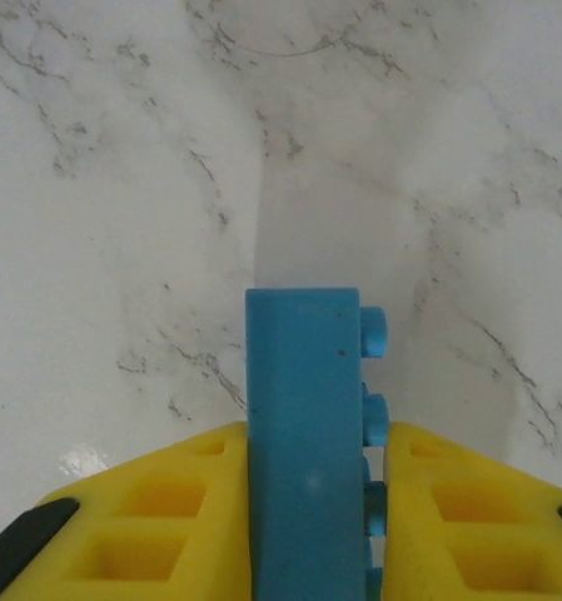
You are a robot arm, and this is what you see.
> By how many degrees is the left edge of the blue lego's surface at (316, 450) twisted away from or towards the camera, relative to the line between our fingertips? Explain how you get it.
Normal (right, down, forward): (-0.07, -0.08, -0.99)
Line between the fingertips: (1.00, 0.01, -0.08)
Result: 0 degrees
